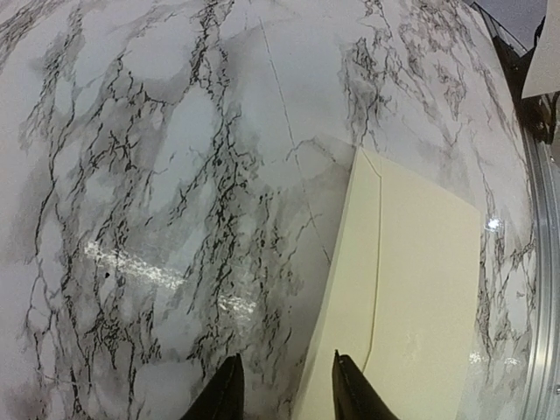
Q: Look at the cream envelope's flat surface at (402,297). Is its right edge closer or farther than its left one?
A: farther
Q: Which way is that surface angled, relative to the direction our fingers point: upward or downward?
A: up
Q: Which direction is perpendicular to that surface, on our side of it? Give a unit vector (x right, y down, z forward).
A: (0.26, -0.30, -0.92)
